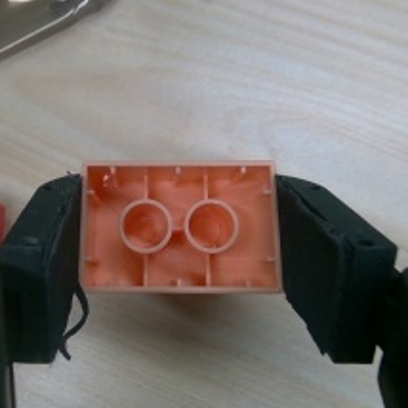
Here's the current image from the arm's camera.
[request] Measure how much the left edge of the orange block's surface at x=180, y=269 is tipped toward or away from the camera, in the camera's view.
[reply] Toward by 5°.
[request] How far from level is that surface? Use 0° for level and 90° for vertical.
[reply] 2°.
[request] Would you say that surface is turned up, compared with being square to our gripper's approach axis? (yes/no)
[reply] Yes.
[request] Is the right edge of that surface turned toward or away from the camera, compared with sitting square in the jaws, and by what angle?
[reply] Toward by 1°.
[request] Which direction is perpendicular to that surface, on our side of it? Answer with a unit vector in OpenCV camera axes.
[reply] x=0.13, y=-0.22, z=-0.97
